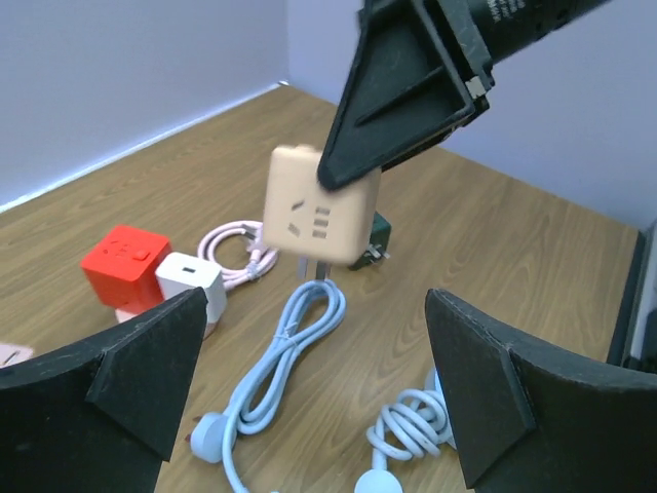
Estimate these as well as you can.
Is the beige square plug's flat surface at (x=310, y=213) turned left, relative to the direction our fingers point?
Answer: Yes.
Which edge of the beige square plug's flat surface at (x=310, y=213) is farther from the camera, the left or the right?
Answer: Left.
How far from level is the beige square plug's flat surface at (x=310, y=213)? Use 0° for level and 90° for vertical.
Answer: 58°.
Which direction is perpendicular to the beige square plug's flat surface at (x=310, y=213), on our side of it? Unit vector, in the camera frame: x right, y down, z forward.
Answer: x=-0.25, y=0.16, z=-0.95
